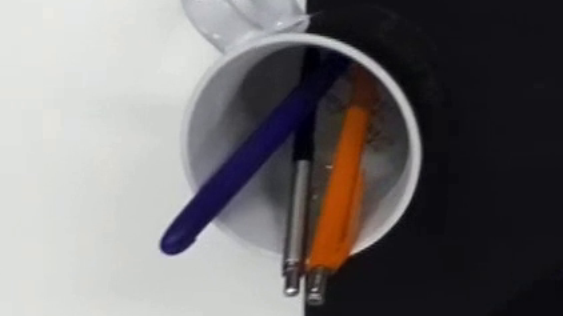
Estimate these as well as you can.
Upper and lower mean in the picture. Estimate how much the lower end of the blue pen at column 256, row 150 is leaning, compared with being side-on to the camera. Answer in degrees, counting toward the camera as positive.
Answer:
30
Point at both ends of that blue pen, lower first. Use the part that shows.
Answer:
column 162, row 252 and column 344, row 55
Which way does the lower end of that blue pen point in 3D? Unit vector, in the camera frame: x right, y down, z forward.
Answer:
x=-0.56, y=0.66, z=-0.50
